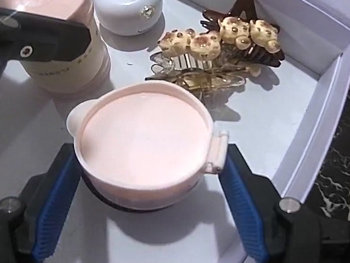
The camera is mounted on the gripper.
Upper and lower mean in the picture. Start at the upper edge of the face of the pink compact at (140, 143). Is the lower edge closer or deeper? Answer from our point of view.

closer

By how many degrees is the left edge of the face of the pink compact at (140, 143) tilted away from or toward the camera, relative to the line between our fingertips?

6° away from the camera

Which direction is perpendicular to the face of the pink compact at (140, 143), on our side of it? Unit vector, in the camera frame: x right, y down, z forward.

(-0.02, -0.50, -0.86)

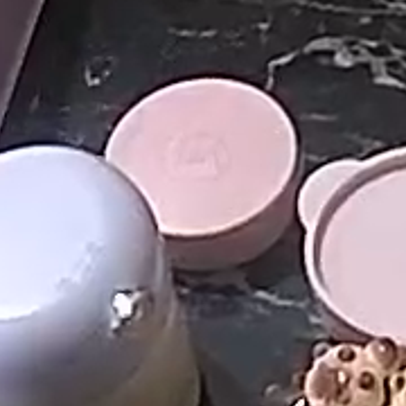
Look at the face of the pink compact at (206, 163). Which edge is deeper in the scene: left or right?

the left edge

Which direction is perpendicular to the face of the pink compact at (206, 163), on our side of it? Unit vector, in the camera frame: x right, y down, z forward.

(-0.15, -0.56, -0.81)

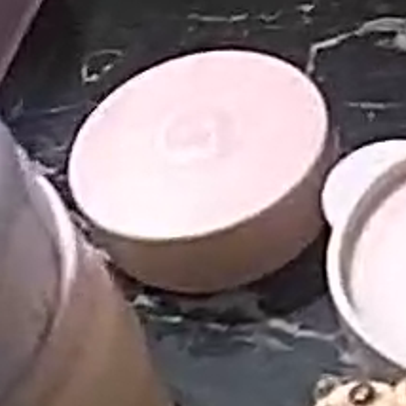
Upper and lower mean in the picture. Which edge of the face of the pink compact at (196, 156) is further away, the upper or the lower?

the upper edge

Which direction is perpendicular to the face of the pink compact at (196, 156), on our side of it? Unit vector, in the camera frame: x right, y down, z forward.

(-0.25, -0.63, -0.73)

